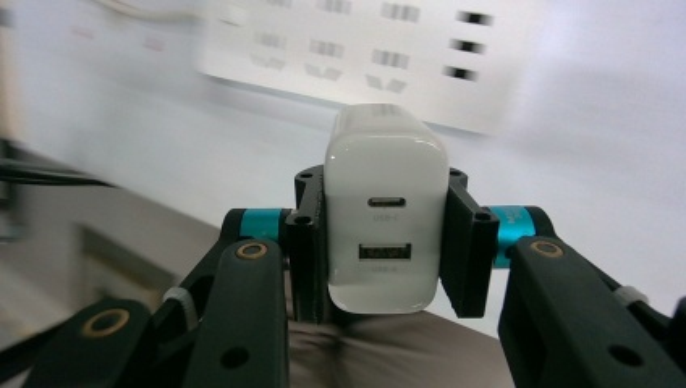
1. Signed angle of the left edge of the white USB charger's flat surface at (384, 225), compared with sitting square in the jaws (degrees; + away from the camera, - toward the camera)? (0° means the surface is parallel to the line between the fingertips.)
1
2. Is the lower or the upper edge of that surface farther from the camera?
lower
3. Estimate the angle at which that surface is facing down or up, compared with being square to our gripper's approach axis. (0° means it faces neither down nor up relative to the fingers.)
2 degrees down
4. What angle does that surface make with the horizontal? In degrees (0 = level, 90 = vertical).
23 degrees
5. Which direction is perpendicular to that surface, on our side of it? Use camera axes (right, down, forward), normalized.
x=-0.02, y=0.34, z=-0.94
